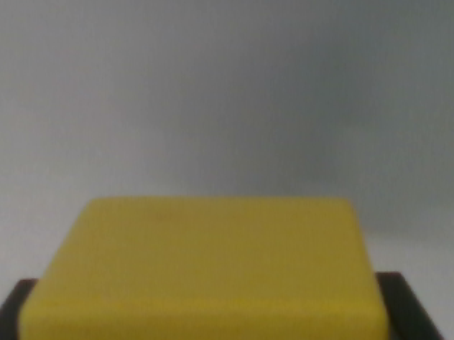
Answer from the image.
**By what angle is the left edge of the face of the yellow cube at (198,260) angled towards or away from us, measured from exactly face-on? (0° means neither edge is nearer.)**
2 degrees away

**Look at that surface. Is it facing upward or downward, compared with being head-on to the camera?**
up

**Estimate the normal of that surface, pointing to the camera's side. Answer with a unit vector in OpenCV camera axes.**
x=-0.01, y=-0.93, z=-0.37

